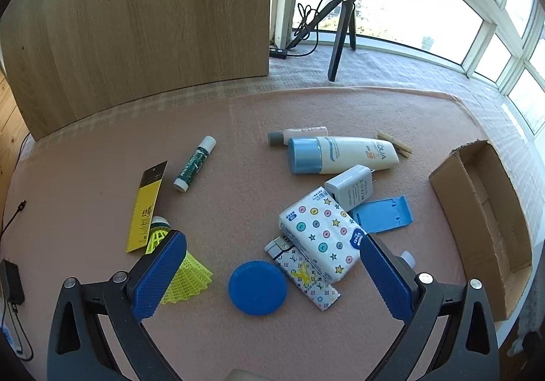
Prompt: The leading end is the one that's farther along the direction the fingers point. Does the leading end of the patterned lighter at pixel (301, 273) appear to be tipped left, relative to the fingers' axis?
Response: yep

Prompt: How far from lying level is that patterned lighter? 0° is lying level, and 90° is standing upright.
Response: 1°

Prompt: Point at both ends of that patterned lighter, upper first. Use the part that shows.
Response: (272, 240) and (330, 305)

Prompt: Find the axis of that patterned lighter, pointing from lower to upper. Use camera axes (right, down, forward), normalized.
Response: (-0.62, -0.72, 0.32)

